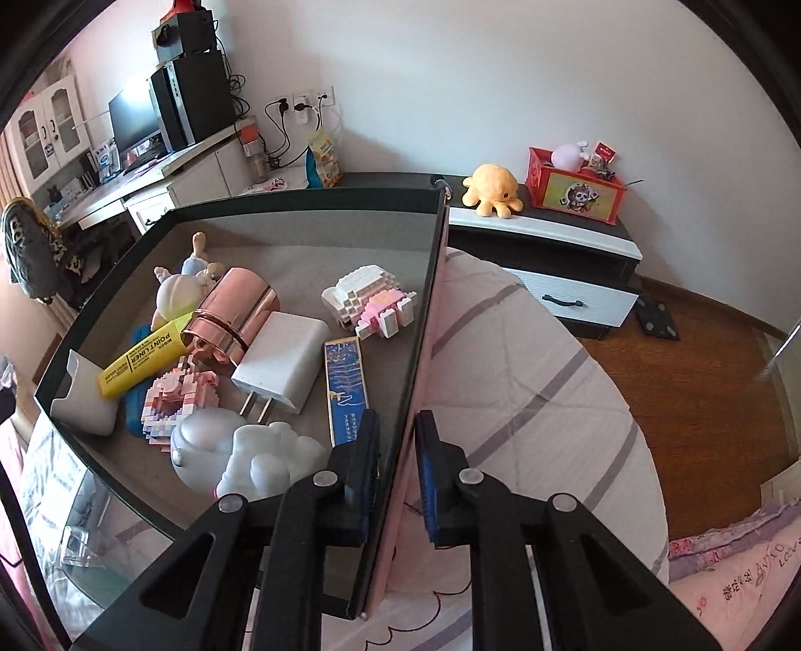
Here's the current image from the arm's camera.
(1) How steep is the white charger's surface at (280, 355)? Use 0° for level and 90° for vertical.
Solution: 3 degrees.
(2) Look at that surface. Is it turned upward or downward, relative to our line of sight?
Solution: Upward.
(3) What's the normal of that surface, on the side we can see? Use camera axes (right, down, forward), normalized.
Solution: [-0.01, -0.64, -0.77]
